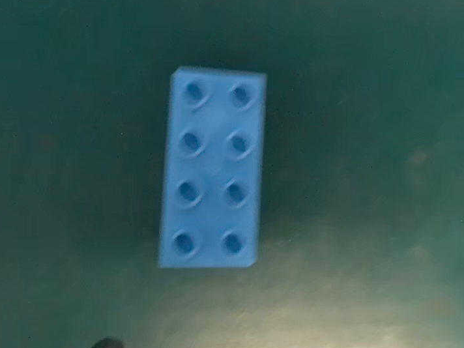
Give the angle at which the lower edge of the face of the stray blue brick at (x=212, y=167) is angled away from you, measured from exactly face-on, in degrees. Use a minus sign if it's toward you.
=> 3
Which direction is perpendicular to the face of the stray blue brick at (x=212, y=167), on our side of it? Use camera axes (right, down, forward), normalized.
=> x=0.02, y=0.07, z=-1.00
